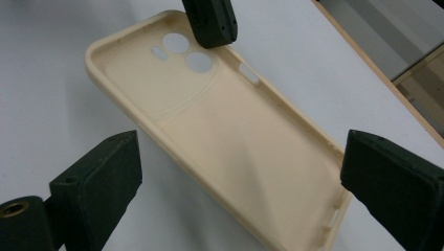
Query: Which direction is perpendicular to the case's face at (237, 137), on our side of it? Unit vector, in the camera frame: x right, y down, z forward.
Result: x=0.31, y=-0.41, z=-0.86
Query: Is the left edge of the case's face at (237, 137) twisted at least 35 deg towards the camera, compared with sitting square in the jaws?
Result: no
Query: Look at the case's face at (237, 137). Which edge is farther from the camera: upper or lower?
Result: upper
